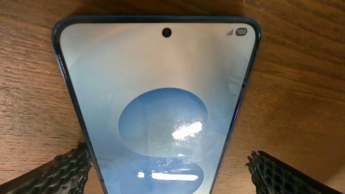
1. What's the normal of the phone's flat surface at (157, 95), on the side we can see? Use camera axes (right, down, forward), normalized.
[0.18, 0.52, -0.84]
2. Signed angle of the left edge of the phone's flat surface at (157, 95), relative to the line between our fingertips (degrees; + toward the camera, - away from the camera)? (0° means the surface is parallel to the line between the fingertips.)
11
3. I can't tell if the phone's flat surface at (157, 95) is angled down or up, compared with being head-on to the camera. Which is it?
down
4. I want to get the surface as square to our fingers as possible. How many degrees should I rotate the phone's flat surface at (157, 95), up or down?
turn it up by 6°
